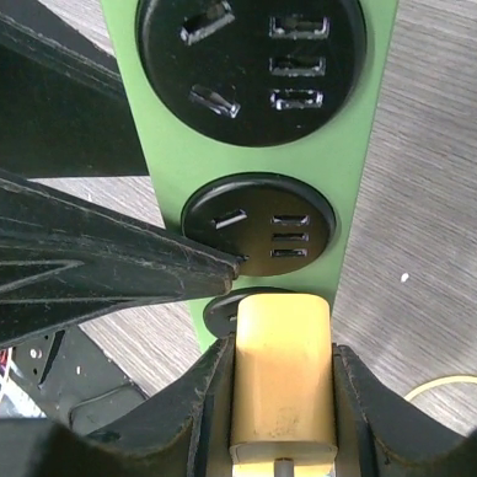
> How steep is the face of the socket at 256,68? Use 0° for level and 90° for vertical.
58 degrees
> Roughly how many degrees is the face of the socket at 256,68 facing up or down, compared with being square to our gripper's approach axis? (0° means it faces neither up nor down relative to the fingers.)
Down by 4 degrees
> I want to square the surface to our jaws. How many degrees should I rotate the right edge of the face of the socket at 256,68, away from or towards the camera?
Turn it towards the camera by 4 degrees
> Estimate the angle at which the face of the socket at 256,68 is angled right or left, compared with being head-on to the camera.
0 degrees
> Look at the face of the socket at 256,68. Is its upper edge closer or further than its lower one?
Closer
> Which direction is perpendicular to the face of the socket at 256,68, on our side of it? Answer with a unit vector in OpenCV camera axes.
x=-0.01, y=0.74, z=-0.67
